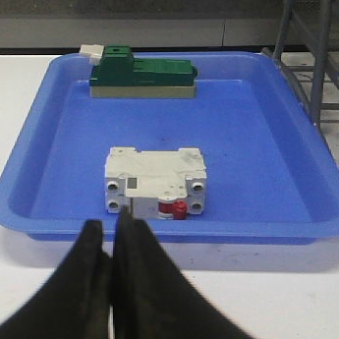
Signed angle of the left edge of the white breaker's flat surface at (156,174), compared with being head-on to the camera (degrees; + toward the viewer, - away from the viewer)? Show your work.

Normal (right, down, forward): [0.04, -0.81, -0.59]
Result: 3

